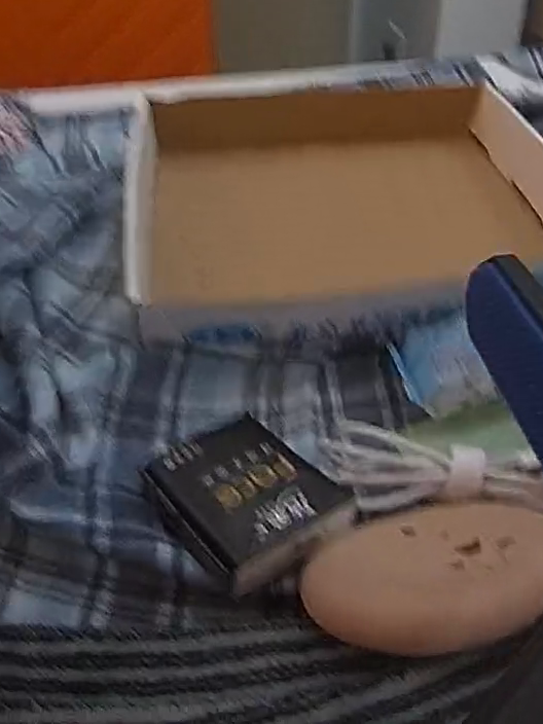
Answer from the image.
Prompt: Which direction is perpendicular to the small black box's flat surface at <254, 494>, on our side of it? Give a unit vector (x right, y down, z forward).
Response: x=0.00, y=-0.68, z=-0.73

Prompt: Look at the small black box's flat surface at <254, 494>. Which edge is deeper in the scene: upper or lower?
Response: the upper edge

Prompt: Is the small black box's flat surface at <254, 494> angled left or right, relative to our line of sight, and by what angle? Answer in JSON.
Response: {"direction": "none", "degrees": 0}

